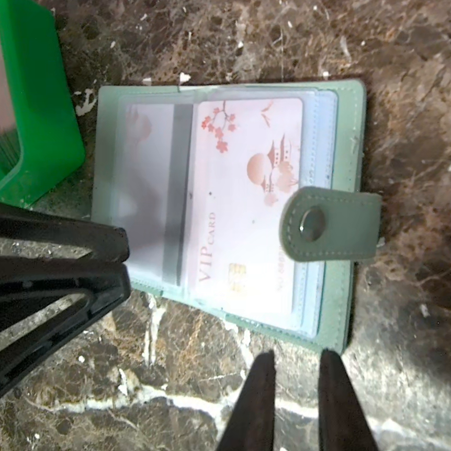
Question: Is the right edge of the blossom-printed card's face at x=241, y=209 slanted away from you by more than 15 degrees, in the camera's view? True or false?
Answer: False

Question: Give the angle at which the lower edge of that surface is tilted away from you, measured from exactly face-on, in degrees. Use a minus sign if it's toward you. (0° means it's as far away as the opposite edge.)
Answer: 3

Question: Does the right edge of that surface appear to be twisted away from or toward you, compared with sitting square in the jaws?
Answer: Toward

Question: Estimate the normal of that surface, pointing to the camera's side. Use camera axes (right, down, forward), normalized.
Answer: [-0.60, 0.08, -0.80]

